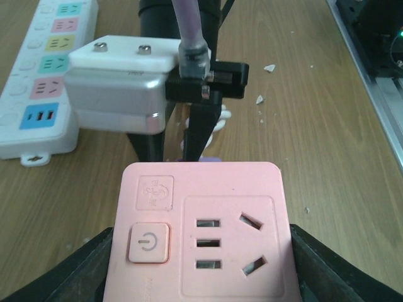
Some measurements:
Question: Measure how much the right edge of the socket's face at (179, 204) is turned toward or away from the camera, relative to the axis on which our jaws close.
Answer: 0 degrees

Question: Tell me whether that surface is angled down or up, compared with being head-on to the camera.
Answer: Up

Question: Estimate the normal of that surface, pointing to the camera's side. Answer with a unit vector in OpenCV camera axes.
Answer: x=-0.01, y=-0.47, z=-0.88

